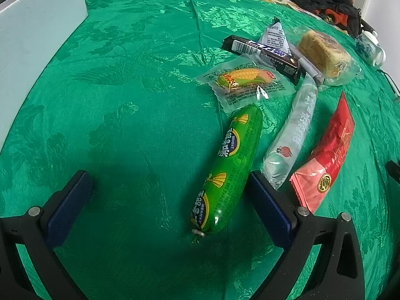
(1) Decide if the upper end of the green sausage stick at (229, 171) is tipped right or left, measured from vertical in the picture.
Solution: right
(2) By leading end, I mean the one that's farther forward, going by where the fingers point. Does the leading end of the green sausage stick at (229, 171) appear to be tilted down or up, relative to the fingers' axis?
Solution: up
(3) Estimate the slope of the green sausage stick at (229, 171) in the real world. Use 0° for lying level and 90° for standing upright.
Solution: 1°
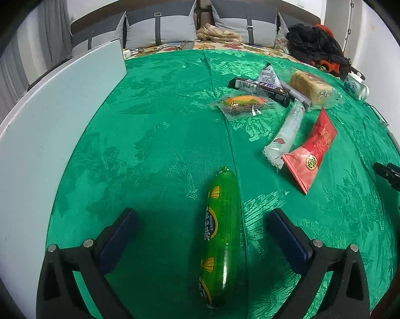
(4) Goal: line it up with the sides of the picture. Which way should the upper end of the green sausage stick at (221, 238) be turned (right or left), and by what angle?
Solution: turn it 5° left
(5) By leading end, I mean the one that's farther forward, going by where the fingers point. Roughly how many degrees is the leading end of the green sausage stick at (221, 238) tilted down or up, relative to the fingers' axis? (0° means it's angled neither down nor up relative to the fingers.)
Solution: 39° up
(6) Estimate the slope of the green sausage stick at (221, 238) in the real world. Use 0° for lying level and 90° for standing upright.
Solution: 0°
